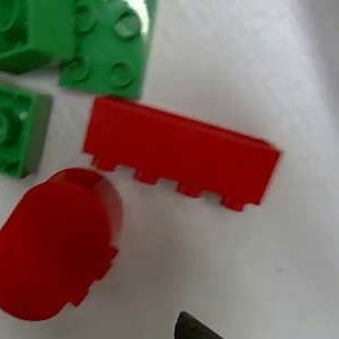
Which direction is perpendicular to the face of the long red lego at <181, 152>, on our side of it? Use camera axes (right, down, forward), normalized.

(-0.04, 0.15, -0.99)

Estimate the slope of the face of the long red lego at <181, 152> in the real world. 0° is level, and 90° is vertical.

0°.

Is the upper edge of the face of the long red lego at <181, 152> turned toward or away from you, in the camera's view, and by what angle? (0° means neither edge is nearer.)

7° toward.

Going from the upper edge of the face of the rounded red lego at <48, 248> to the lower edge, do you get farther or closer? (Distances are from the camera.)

Farther.

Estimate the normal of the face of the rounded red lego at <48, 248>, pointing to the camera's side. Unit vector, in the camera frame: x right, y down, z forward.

(-0.04, 0.16, -0.99)

